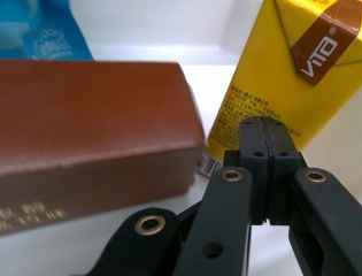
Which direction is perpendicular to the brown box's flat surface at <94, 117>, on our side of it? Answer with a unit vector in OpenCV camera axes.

[0.11, -0.53, -0.84]

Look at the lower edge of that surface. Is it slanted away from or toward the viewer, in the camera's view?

Toward the viewer.

